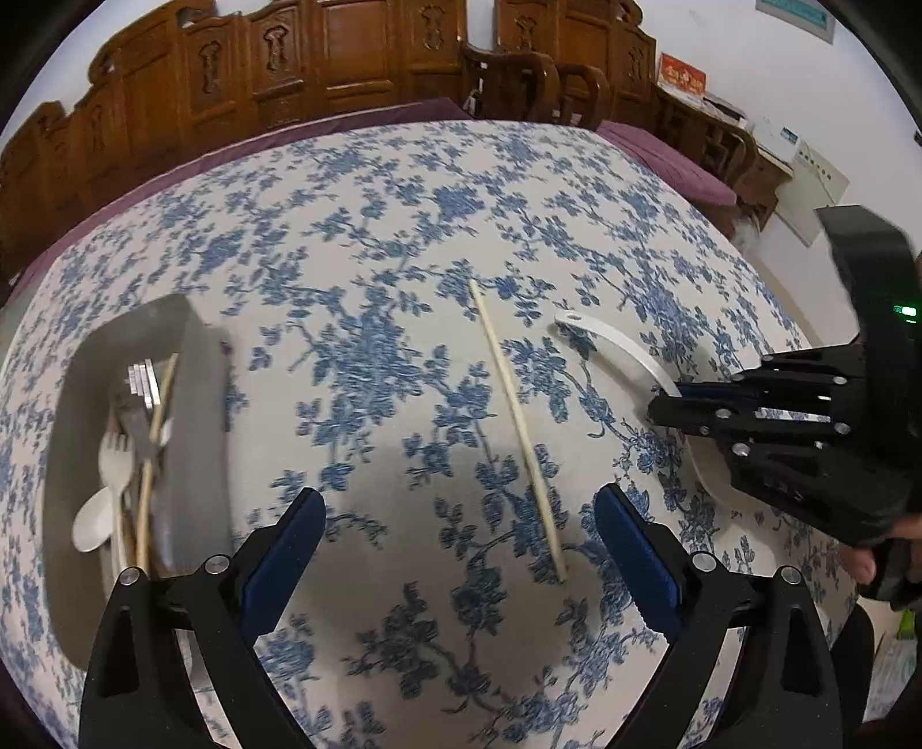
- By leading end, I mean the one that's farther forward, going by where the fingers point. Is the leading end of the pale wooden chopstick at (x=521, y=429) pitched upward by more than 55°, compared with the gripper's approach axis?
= no
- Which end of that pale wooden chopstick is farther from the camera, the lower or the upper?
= the upper end
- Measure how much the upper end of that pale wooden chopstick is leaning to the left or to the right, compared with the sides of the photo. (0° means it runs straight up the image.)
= 17° to the left
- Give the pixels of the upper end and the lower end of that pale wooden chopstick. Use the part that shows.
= (x=472, y=278) and (x=564, y=581)
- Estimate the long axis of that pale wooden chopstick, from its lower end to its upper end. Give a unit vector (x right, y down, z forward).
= x=-0.20, y=-0.82, z=0.53
